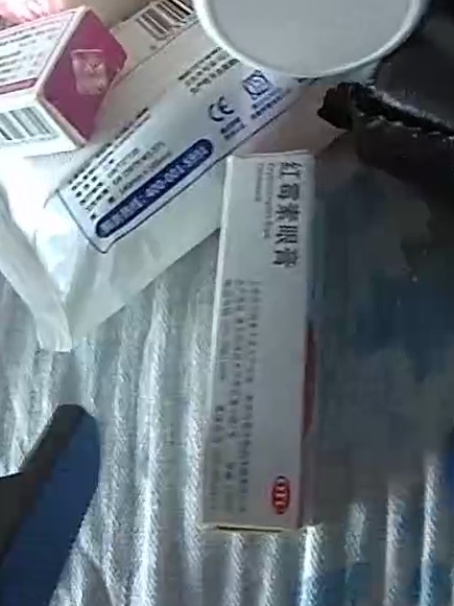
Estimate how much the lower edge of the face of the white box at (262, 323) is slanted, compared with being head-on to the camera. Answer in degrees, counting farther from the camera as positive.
-13
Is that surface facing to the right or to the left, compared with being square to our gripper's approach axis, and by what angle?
11 degrees left
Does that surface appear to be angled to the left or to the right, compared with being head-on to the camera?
left
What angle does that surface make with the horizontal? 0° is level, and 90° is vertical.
3 degrees
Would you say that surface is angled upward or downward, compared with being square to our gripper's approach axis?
up
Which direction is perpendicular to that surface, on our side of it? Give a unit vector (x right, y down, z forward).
[-0.22, -0.26, -0.94]
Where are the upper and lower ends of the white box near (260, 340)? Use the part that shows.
(265, 151) and (256, 529)
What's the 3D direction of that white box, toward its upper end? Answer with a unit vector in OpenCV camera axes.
[0.04, -0.97, 0.25]
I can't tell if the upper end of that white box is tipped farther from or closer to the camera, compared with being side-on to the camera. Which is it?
farther
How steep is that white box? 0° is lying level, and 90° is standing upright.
3 degrees
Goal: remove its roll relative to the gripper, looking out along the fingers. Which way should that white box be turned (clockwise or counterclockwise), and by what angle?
turn it 1 degree CCW
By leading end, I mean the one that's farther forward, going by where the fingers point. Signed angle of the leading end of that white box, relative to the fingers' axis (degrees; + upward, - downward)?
56
